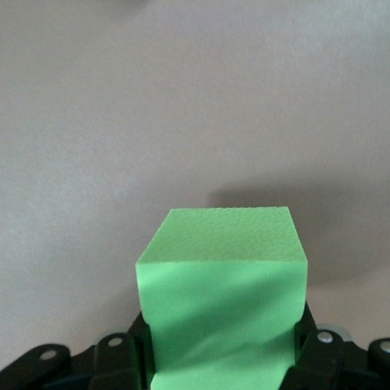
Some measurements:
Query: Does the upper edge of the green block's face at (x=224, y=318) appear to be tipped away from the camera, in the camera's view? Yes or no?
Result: no
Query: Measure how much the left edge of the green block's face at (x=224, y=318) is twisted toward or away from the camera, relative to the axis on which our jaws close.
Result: away by 1 deg
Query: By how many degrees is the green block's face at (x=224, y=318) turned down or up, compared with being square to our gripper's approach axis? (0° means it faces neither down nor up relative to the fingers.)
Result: down by 8 deg
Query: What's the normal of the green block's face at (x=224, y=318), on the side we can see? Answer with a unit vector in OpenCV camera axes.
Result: (-0.16, 0.29, -0.94)
